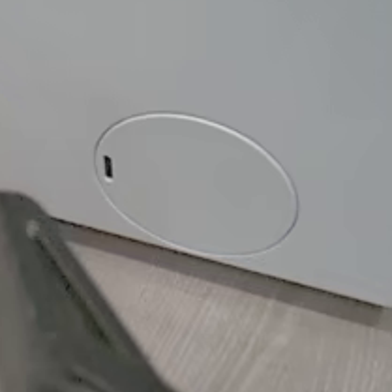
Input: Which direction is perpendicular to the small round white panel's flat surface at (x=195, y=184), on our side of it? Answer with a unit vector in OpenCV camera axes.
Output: [-0.30, 0.72, -0.63]
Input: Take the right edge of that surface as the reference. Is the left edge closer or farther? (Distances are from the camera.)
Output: farther
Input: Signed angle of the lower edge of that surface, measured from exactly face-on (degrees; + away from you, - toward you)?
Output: 48
